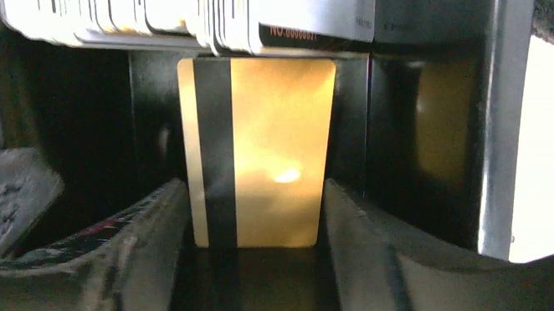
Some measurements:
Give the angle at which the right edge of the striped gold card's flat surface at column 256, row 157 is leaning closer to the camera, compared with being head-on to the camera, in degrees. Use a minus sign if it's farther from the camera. -2
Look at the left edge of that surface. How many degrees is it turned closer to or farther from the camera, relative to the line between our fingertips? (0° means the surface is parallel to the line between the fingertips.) Closer to the camera by 3°
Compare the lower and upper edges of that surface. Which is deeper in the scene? The lower edge
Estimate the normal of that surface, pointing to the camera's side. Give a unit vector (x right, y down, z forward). x=0.08, y=0.41, z=-0.91
